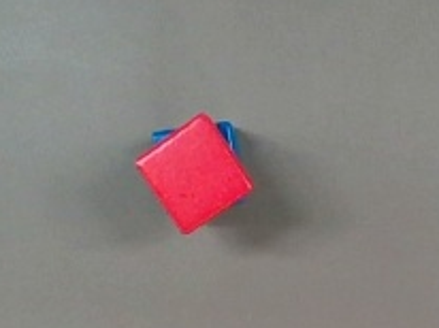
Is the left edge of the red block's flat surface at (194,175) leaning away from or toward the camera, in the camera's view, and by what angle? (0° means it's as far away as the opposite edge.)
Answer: away by 7°
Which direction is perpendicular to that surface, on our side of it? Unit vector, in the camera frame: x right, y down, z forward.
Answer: (-0.09, 0.08, -0.99)
